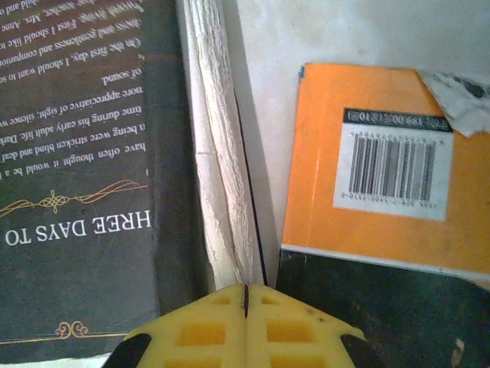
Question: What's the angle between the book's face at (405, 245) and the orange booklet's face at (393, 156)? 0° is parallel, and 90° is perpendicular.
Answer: 0 degrees

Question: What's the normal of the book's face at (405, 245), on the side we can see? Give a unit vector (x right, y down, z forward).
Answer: x=-0.15, y=-0.07, z=-0.99

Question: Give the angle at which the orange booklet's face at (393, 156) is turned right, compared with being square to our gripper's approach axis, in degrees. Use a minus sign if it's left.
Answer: -10

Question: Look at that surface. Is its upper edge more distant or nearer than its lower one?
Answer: more distant

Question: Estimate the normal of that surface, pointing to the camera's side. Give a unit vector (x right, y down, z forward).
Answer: x=-0.15, y=-0.07, z=-0.99

